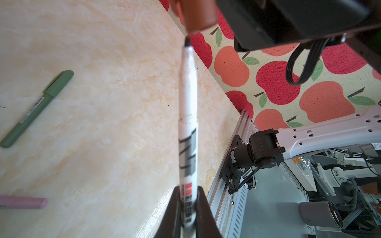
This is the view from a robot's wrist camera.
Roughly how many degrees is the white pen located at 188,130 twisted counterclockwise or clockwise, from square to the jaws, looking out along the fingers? 1° CCW
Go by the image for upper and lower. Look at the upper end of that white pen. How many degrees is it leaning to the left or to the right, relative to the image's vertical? 1° left
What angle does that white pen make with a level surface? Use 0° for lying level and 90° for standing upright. 37°
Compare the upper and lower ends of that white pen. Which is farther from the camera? lower
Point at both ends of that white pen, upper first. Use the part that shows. 187,37 and 189,237
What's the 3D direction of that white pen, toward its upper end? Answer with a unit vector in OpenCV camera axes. [-0.01, -0.95, -0.30]
